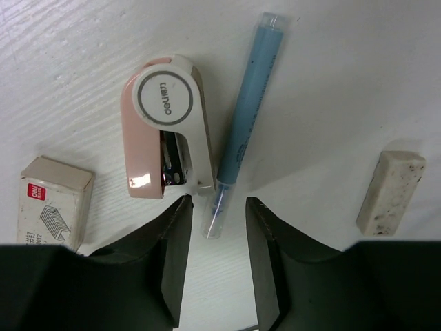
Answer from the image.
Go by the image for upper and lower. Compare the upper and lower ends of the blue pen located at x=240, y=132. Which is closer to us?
the upper end
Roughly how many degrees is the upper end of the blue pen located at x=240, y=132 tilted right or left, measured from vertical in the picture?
17 degrees right
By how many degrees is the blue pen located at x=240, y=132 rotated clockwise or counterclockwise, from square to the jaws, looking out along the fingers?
15 degrees clockwise
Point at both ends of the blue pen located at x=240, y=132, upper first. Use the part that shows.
x=275, y=14 and x=208, y=238
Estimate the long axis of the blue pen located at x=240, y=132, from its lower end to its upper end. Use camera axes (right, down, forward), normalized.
[0.23, -0.84, -0.50]
